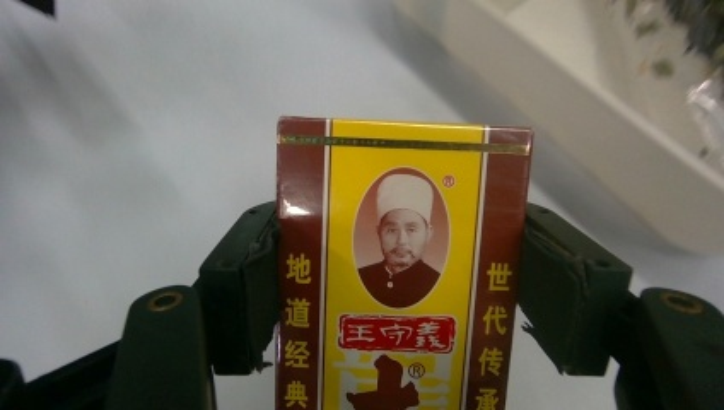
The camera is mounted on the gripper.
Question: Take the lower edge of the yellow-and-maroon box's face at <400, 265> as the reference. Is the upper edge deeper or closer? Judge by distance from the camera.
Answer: closer

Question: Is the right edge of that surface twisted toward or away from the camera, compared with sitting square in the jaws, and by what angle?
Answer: 1 deg toward the camera

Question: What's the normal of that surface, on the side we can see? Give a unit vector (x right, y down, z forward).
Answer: [-0.01, 0.10, -1.00]

